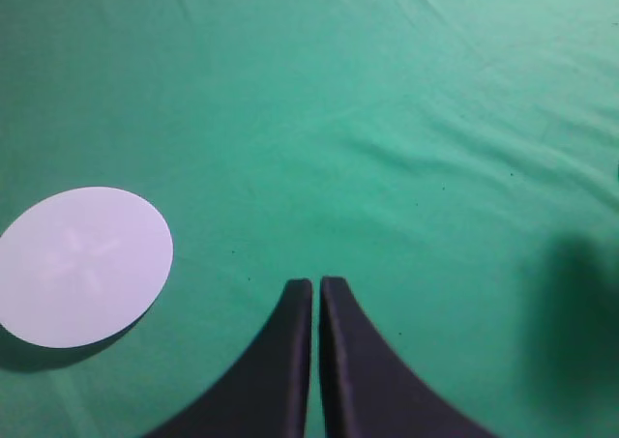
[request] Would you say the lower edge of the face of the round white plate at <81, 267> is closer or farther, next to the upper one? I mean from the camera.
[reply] closer
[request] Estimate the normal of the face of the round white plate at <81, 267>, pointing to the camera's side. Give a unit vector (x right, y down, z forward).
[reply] (0.05, -0.49, -0.87)
